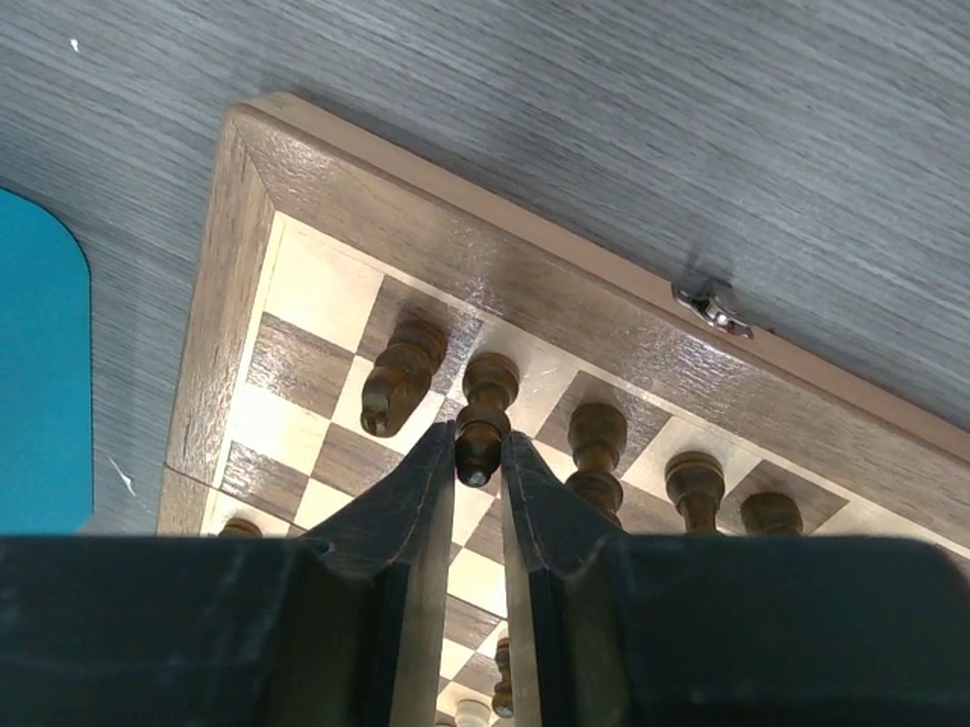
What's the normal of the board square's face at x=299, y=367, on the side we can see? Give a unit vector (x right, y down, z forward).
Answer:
x=-0.18, y=0.52, z=-0.83
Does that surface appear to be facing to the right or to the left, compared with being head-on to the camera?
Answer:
left
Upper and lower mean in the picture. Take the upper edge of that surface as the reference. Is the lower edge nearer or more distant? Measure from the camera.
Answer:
more distant
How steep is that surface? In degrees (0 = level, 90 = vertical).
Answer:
1°
